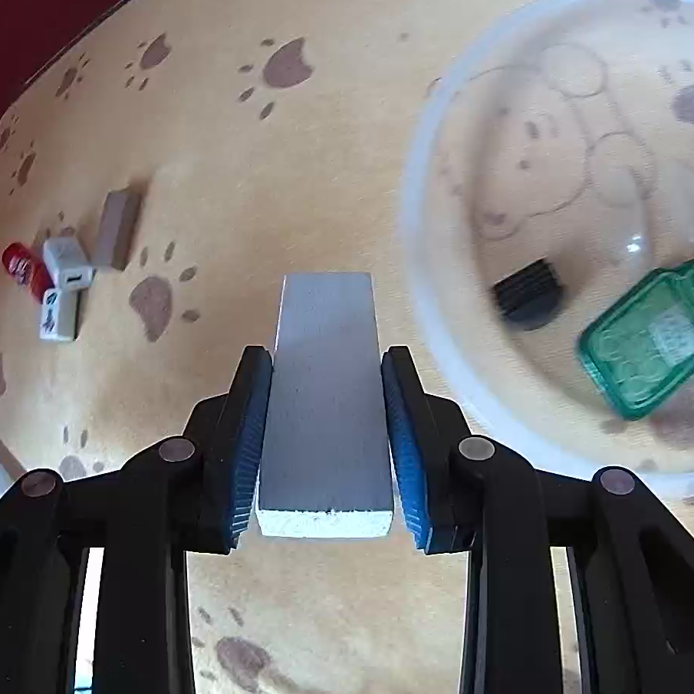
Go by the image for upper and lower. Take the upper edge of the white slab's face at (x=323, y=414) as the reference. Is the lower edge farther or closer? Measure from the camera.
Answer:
Closer
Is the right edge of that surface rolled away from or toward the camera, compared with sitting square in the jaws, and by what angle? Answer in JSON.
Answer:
{"direction": "away", "degrees": 1}
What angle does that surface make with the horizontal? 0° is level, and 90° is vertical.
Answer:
45 degrees
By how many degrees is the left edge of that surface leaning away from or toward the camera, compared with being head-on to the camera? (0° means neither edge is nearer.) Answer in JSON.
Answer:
{"direction": "none", "degrees": 0}
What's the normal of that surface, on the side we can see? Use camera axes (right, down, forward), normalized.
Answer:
x=0.03, y=-0.71, z=-0.71
